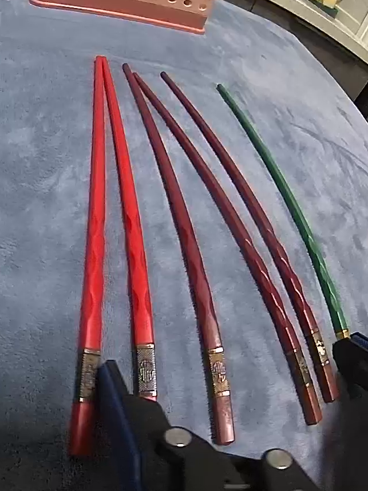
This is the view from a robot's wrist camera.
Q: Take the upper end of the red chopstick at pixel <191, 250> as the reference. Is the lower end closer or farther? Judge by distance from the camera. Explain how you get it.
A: Ends: lower <226, 444>; upper <123, 64>
Axis, upper to lower (right, down, forward): [0.23, 0.87, -0.44]
Result: Closer
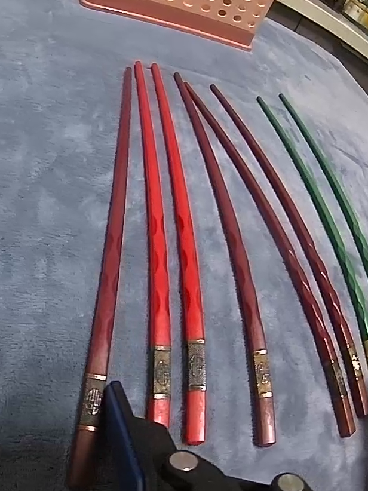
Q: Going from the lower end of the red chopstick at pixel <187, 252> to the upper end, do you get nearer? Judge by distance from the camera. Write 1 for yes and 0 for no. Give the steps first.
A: Ends: upper <153, 63>; lower <195, 444>
Axis, lower to upper (right, down, forward): [-0.09, -0.84, 0.54]
Result: 0
